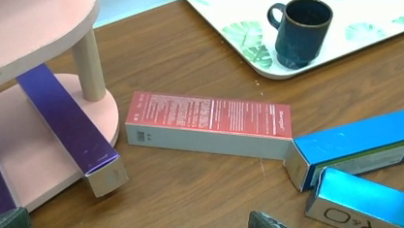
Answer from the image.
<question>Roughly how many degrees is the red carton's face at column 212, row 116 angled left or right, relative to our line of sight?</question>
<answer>Right by 5°.</answer>
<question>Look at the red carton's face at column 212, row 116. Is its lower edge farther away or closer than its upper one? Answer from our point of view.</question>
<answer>Closer.</answer>
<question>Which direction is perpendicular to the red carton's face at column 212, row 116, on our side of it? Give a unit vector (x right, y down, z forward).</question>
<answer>x=0.05, y=-0.67, z=-0.74</answer>
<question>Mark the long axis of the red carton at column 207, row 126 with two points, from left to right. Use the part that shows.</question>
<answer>column 126, row 117 and column 291, row 135</answer>
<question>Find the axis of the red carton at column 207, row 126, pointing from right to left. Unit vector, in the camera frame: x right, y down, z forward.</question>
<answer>x=-0.99, y=-0.11, z=0.01</answer>
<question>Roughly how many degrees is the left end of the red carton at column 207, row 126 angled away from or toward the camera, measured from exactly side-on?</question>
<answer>0°.</answer>
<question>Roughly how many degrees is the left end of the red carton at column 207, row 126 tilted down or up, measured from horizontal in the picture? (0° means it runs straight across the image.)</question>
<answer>Up by 6°.</answer>
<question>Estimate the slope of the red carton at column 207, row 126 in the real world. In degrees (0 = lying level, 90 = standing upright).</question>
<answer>1°.</answer>
